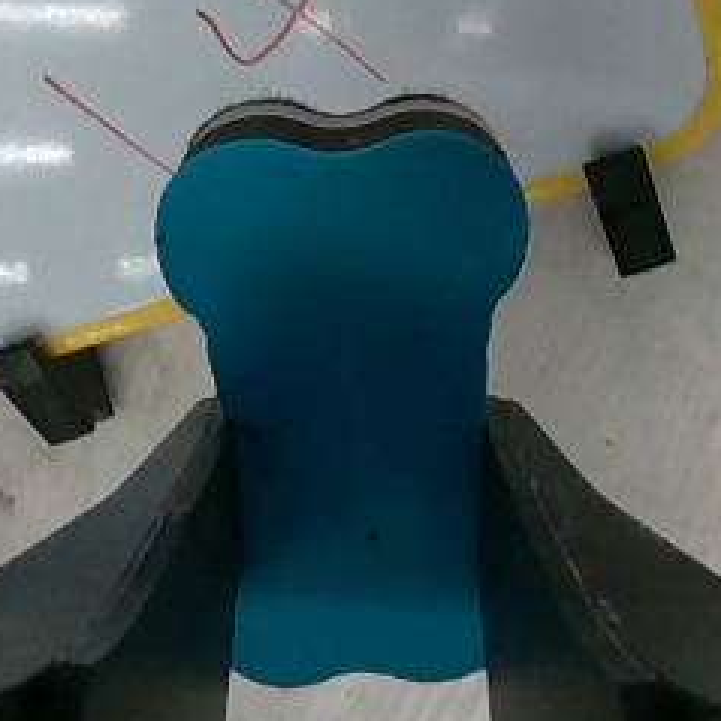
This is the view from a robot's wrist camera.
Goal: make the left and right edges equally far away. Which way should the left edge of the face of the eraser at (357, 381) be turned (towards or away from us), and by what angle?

turn it away from us by 1 degree

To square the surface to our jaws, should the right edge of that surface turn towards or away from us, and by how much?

turn it towards us by 1 degree

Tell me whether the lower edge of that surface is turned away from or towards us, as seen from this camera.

away from us

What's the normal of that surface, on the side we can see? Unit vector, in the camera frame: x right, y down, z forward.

[0.01, 0.41, -0.91]

